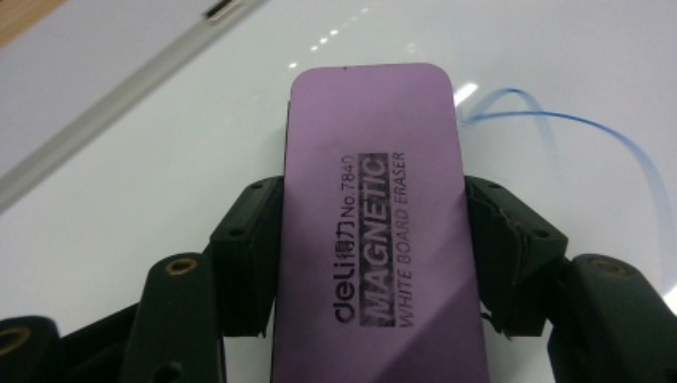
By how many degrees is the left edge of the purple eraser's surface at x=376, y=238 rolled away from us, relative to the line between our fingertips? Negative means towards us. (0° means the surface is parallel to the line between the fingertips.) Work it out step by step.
Normal (right, down, forward): [-0.05, -0.33, -0.94]
Line between the fingertips: [1.00, 0.01, 0.00]
Result: 3
